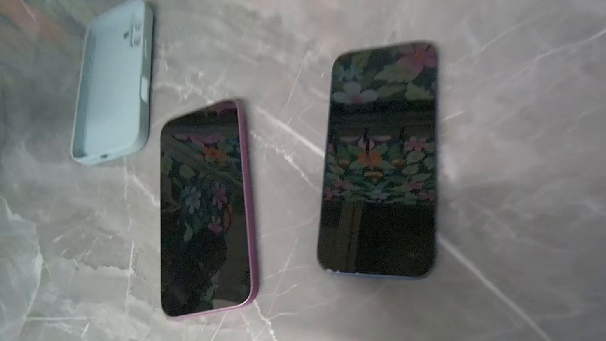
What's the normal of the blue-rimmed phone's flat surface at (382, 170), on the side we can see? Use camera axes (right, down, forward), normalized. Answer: x=-0.32, y=-0.41, z=-0.86
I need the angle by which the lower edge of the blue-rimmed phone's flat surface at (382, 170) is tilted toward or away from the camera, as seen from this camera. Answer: toward the camera by 24°
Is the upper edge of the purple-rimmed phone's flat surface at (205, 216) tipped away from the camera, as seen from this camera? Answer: yes
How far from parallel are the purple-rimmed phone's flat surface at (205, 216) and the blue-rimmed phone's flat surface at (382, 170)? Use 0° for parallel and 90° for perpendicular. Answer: 1°
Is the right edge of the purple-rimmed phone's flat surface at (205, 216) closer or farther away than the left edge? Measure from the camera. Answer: closer
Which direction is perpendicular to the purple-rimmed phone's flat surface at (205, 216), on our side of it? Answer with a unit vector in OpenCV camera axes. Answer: x=-0.30, y=-0.41, z=-0.86
